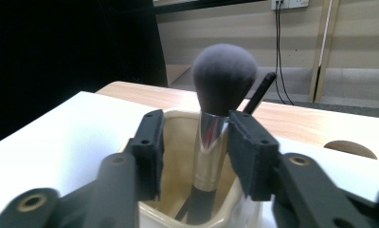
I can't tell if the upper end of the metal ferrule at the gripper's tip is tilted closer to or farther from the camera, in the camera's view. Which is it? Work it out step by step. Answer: Ends: upper (x=216, y=114); lower (x=203, y=190)
Axis, lower to upper (right, down, forward): x=0.13, y=-0.96, z=-0.25
Result: closer to the camera
